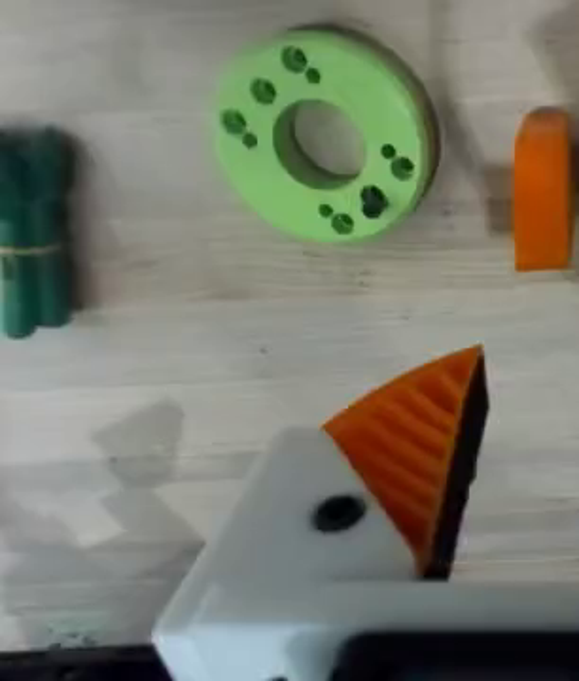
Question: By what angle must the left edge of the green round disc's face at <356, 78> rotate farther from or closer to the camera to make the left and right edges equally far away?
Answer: Turn it closer to the camera by 17 degrees

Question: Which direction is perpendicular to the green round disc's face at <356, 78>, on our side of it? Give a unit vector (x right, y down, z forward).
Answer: (-0.35, 0.45, -0.82)

